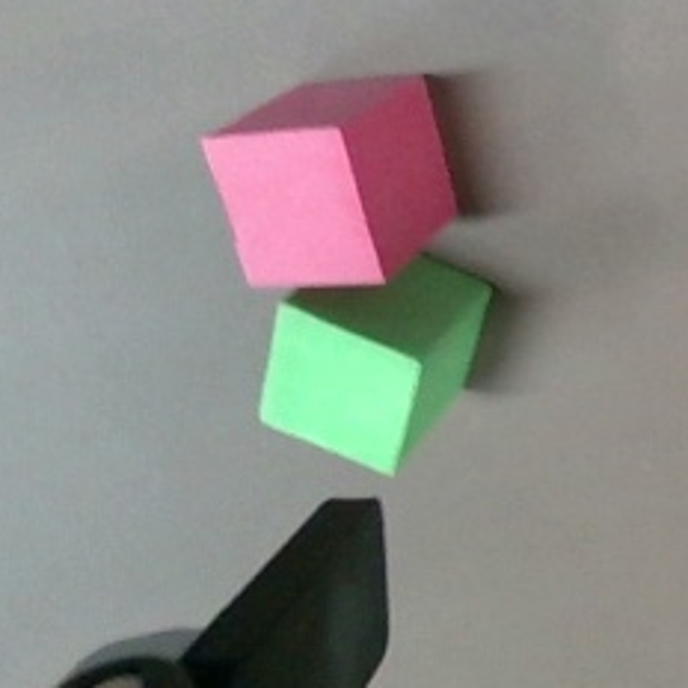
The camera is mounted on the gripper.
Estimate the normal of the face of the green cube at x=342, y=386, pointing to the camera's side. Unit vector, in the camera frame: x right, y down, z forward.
x=-0.51, y=0.49, z=-0.70

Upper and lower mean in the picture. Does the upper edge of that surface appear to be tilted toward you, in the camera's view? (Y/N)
Y

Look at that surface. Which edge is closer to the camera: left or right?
The right edge

